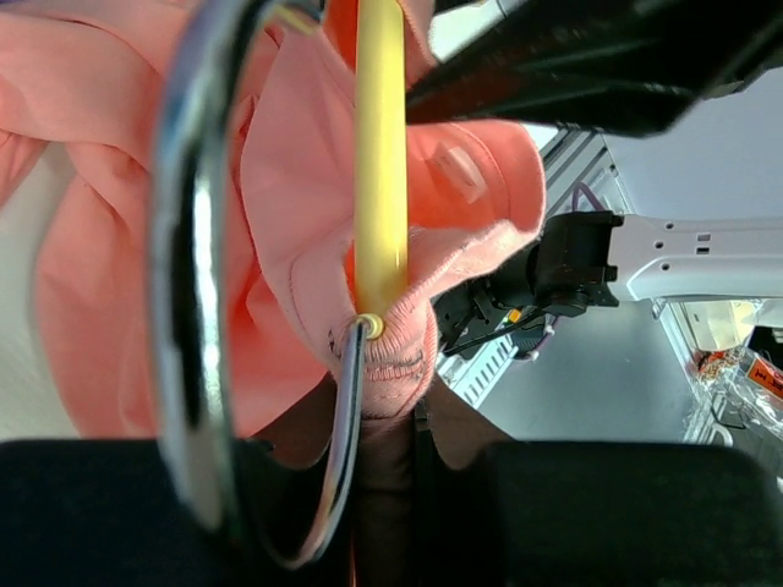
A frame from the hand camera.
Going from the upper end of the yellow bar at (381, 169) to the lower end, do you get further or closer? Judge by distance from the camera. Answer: closer
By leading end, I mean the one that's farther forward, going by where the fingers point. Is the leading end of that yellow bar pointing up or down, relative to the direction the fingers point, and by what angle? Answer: up by 30 deg
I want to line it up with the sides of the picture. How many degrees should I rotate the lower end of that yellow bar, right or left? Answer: 0 deg
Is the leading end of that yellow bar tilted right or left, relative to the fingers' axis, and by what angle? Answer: left by 1 deg
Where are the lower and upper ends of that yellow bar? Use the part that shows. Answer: (381, 316) and (382, 0)
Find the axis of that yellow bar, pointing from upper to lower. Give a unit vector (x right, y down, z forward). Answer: [0.00, 0.98, -0.19]
